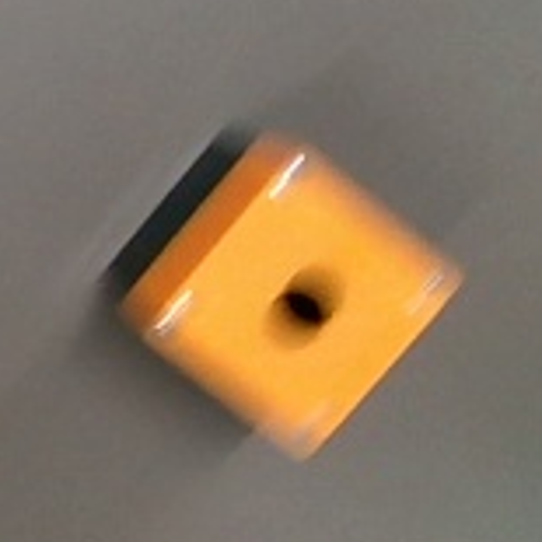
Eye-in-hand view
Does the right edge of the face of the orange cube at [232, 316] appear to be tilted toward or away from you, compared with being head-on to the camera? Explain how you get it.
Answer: Normal (right, down, forward): (0.37, 0.24, -0.90)
Result: Away from me.
